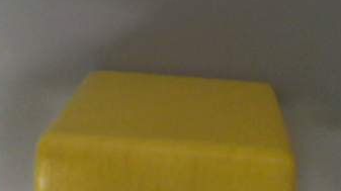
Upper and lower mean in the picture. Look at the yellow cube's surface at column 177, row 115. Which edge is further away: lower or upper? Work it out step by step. Normal (right, down, forward): (0.05, -0.94, -0.35)
Result: The upper edge
